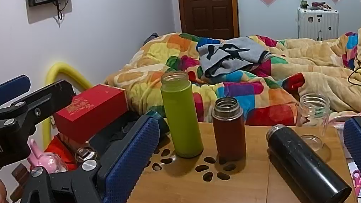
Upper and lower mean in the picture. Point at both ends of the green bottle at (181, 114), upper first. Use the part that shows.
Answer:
(174, 71) and (190, 157)
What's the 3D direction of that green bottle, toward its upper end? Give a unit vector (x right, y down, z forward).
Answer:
x=-0.14, y=-0.88, z=-0.45
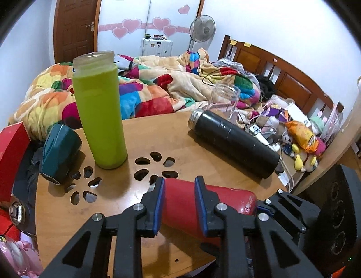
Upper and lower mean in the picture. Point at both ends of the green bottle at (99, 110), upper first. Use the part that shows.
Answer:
(94, 52) and (113, 168)
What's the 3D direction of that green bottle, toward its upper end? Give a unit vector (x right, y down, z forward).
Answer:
x=0.18, y=-0.74, z=-0.65
